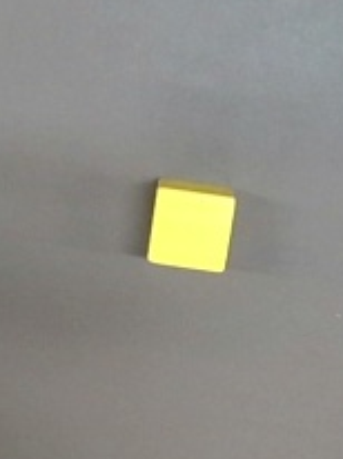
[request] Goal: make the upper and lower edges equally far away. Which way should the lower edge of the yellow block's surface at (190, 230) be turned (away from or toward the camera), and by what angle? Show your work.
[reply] Normal (right, down, forward): x=-0.13, y=0.10, z=-0.99
Result: Turn it 6 degrees toward the camera.
